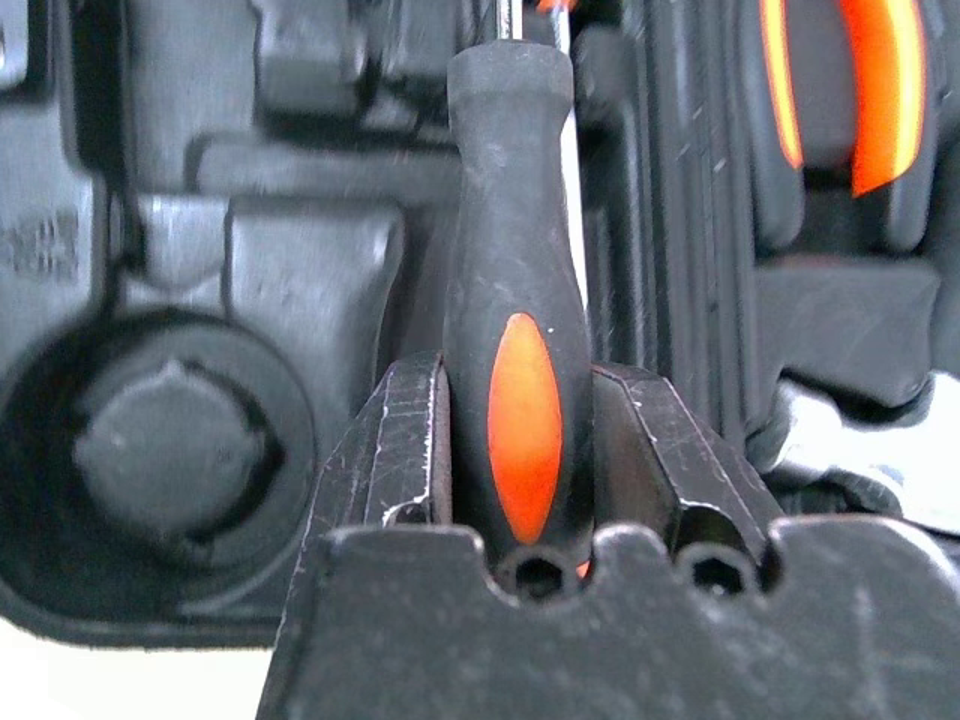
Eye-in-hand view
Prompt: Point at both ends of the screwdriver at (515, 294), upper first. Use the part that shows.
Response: (506, 0) and (523, 562)

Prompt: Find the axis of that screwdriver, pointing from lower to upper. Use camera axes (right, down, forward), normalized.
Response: (-0.02, -0.99, 0.17)

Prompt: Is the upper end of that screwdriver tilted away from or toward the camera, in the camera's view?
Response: away from the camera

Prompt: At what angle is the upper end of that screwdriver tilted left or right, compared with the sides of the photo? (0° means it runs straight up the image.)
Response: left by 2 degrees

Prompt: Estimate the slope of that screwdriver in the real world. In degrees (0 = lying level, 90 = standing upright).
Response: 8 degrees

